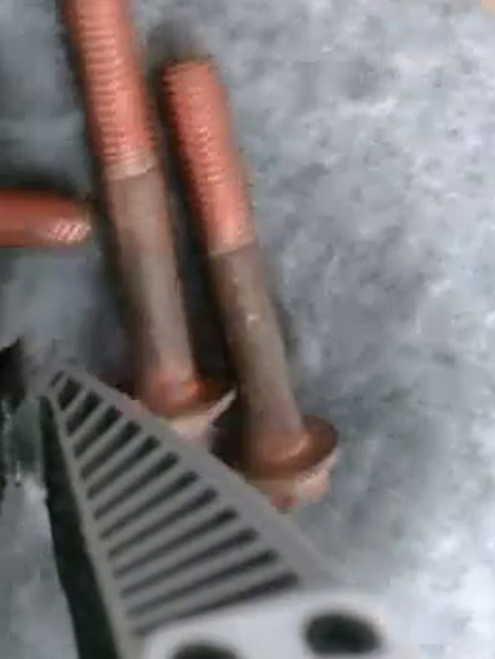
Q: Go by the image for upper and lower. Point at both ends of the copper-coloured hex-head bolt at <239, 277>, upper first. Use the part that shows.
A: <185, 59> and <295, 504>
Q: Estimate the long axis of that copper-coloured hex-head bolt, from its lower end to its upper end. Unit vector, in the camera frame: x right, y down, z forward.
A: [-0.21, -0.90, -0.38]
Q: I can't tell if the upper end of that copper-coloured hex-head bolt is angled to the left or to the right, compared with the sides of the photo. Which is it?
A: left
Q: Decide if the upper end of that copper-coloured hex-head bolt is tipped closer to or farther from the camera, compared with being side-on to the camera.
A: closer
